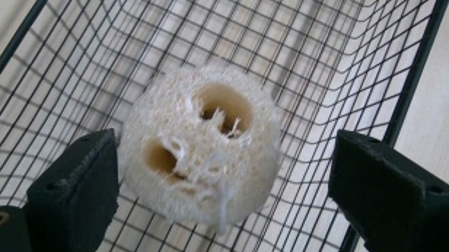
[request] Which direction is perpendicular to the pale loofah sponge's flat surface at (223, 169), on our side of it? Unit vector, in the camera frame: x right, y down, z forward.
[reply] [-0.01, -0.33, -0.94]
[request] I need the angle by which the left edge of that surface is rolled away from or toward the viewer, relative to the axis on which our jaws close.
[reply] Away by 5 degrees.
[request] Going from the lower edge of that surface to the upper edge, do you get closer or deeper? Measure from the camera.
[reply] Deeper.
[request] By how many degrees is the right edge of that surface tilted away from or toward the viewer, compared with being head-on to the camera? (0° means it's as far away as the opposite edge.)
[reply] Toward by 1 degree.
